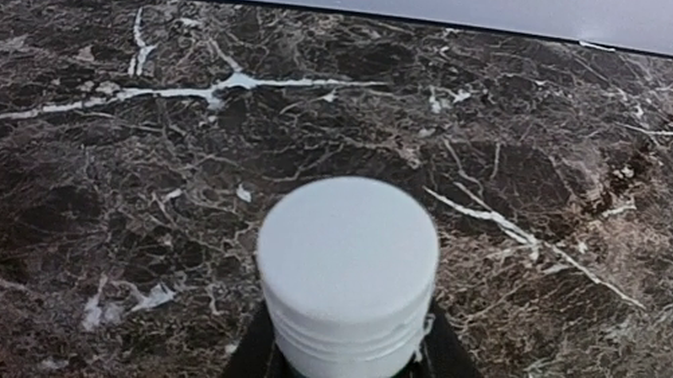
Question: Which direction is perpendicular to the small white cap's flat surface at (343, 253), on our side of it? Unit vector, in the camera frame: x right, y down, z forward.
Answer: [0.01, -0.61, -0.80]

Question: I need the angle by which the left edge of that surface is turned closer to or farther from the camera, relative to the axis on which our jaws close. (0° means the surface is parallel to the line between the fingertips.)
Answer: 2° closer.

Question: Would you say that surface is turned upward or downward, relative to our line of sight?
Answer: Up.

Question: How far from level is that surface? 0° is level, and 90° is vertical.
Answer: 14°.

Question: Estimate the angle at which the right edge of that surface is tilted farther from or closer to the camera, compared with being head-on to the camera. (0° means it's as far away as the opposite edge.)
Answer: 1° farther.

